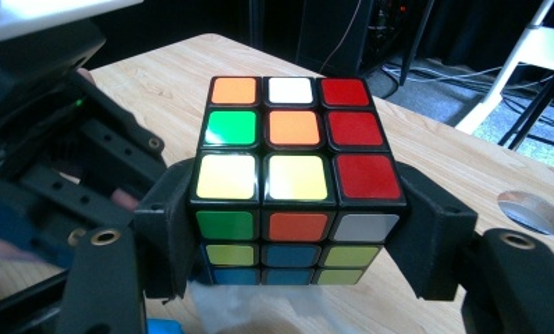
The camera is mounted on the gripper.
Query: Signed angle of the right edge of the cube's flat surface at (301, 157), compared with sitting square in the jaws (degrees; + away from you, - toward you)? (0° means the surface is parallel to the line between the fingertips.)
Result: 0
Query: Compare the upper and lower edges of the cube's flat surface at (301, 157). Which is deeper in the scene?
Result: The upper edge.
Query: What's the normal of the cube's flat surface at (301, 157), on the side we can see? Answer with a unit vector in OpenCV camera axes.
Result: [0.06, -0.58, -0.81]
